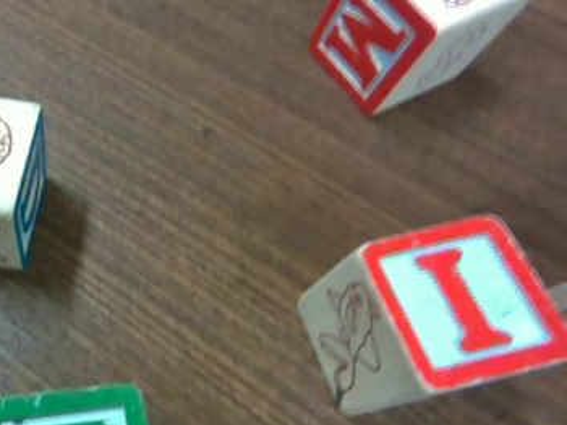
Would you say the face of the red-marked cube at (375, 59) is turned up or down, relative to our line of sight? down
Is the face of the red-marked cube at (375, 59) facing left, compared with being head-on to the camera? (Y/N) Y
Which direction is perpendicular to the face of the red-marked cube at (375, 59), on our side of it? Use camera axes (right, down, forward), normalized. x=-0.72, y=0.39, z=-0.58
